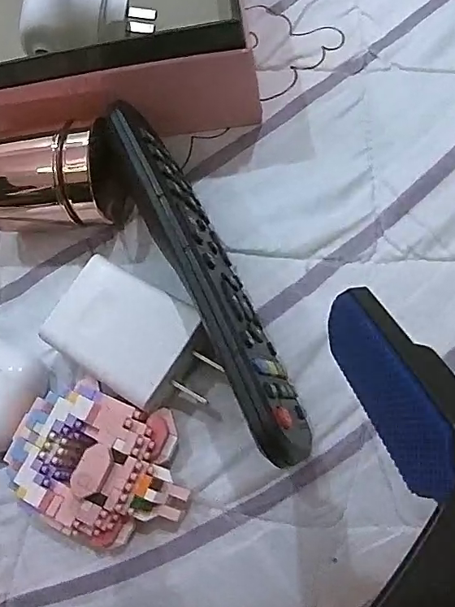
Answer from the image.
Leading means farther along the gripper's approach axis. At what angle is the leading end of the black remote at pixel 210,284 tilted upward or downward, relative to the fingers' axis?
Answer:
upward by 34°
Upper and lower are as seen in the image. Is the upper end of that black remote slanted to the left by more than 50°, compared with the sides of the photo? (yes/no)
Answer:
no
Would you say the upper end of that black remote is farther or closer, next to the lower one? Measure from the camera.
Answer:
farther
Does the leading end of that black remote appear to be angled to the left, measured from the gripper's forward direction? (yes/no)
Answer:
yes
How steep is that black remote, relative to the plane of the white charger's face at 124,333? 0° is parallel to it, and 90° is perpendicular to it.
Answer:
2°
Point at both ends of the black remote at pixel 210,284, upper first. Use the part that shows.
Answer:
114,104 and 302,461
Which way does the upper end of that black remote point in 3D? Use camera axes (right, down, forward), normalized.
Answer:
[-0.45, -0.85, 0.28]
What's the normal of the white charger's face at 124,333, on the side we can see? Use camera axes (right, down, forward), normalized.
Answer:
[-0.12, -0.29, -0.95]
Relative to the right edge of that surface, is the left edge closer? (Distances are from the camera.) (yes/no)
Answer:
no
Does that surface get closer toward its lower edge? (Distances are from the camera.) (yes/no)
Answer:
yes
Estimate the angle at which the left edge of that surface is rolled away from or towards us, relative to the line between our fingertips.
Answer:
away from us by 18°
